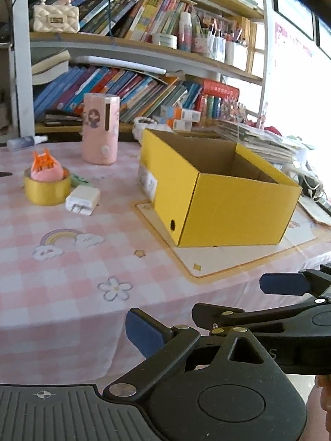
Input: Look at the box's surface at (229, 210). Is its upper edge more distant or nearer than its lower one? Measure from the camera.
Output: Nearer
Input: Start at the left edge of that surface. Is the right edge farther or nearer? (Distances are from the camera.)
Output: Farther
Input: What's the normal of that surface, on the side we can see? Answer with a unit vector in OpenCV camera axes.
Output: (0.34, 0.56, -0.75)
